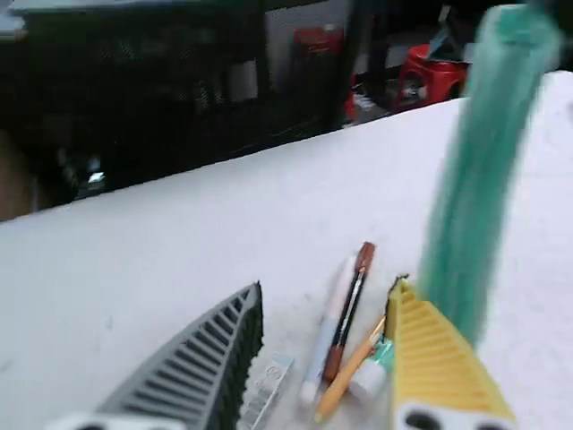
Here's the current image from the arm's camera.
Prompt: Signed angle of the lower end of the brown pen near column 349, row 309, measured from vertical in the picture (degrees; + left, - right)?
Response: 17

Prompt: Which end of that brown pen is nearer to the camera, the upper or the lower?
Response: Lower

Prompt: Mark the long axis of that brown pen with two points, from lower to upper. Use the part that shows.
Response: column 327, row 381 and column 370, row 242

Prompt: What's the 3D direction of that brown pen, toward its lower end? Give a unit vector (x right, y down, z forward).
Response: (-0.35, 0.56, -0.75)

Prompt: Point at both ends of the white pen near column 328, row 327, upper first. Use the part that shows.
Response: column 352, row 254 and column 303, row 406

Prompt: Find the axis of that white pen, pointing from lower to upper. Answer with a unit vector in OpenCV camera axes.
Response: (0.33, -0.54, 0.77)

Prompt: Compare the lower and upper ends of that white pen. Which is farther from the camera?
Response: Upper

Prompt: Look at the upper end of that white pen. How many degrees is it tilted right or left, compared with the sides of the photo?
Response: Right by 18°

